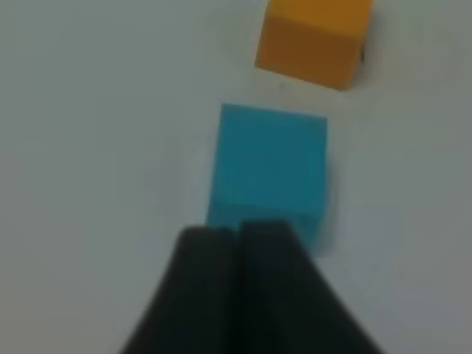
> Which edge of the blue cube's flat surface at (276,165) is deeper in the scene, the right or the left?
the right edge
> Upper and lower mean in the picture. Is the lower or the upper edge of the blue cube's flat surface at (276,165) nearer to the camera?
the lower edge
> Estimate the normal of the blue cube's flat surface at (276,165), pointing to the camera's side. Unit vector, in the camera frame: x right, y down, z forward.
x=0.11, y=-0.47, z=-0.87
